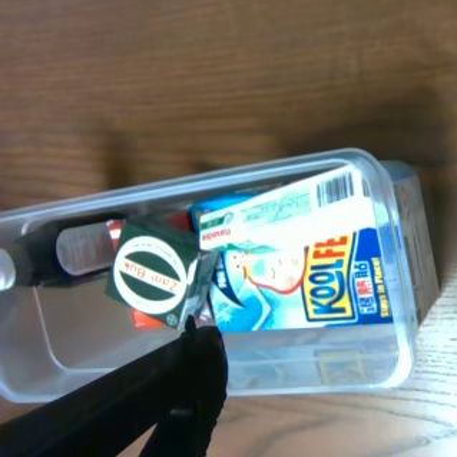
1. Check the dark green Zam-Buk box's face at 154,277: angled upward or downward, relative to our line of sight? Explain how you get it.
Normal (right, down, forward): x=-0.53, y=0.21, z=-0.82
Result: down
